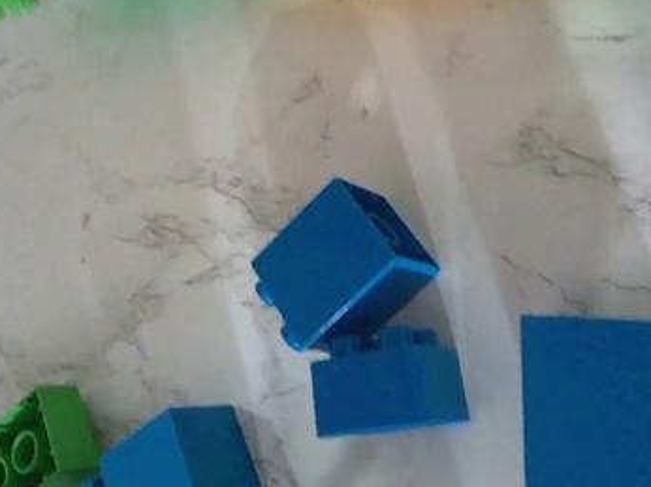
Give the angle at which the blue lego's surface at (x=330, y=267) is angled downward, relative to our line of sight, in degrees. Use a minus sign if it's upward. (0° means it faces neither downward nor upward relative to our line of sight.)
-7

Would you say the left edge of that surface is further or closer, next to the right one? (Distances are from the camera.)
Further.

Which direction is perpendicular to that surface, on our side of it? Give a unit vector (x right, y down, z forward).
(-0.50, -0.13, -0.85)

